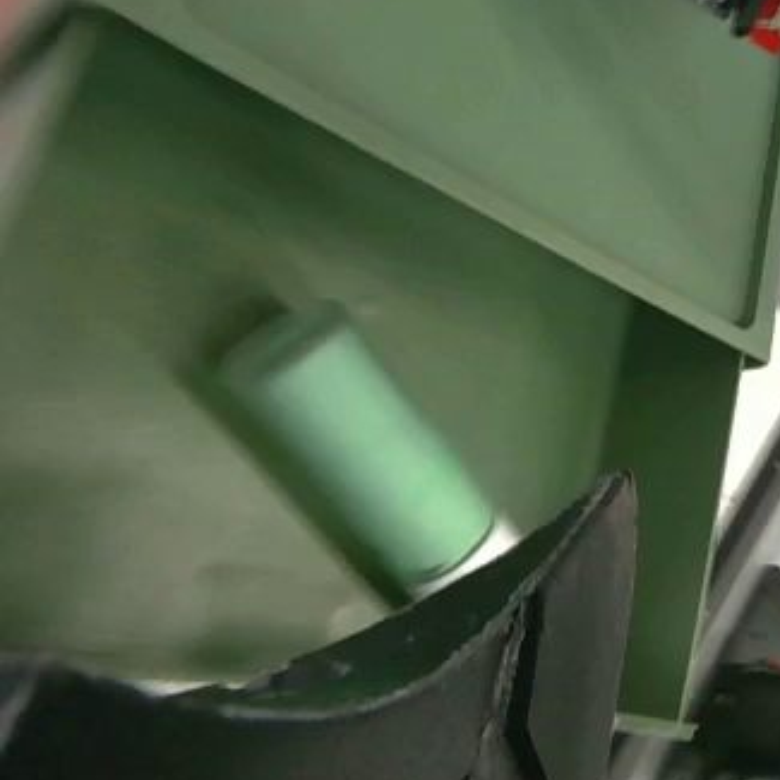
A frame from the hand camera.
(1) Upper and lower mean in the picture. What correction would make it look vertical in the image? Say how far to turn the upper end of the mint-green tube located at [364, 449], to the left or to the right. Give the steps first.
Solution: Ends: upper [266, 326]; lower [458, 566]
Result: turn it 39° right
